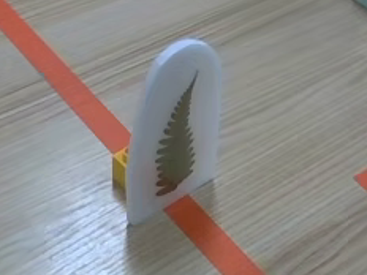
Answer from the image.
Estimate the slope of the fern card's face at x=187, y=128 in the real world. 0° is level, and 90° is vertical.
90°
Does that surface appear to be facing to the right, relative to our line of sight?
Yes
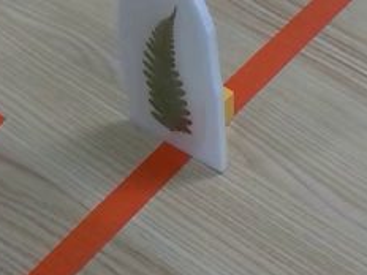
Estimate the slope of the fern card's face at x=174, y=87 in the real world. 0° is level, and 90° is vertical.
88°
